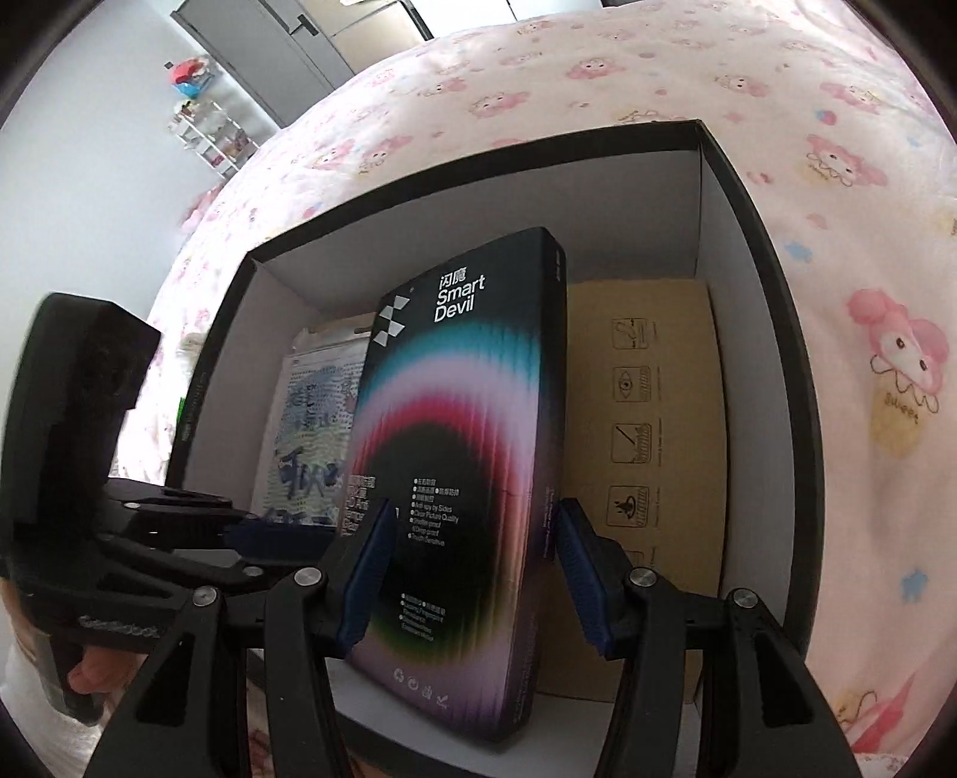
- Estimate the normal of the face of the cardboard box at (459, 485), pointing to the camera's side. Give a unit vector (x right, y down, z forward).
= (-0.60, -0.28, -0.75)
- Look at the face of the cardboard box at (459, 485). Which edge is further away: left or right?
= The left edge
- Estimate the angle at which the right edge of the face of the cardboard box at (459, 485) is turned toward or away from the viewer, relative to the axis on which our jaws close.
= 38° toward the viewer
